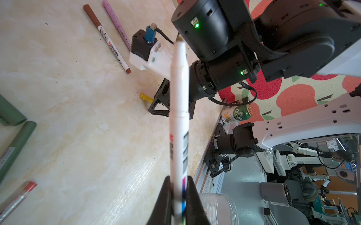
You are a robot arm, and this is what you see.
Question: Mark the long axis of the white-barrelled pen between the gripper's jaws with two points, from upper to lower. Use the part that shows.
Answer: column 178, row 35 and column 178, row 224

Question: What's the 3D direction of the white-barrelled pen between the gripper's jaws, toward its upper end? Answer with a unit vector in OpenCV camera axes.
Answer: x=0.00, y=-0.95, z=-0.32

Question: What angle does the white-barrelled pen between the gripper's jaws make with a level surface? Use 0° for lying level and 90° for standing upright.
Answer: 28 degrees

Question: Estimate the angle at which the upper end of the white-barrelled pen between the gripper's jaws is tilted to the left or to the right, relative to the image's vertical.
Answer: 0 degrees

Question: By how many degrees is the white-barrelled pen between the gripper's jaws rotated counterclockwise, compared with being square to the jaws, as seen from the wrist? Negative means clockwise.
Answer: 0

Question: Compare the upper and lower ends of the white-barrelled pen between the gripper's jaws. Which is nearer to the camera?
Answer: upper

